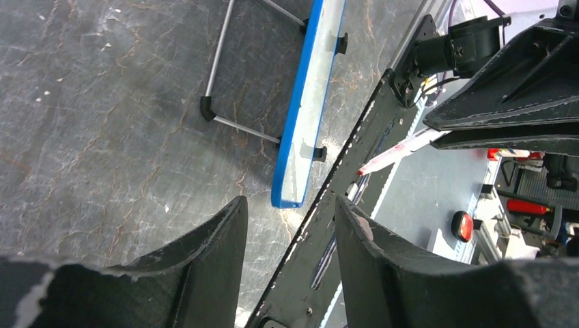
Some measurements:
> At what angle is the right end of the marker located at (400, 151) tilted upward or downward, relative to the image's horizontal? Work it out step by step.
Ends: right (447, 125); left (358, 174)
Result: 29° upward
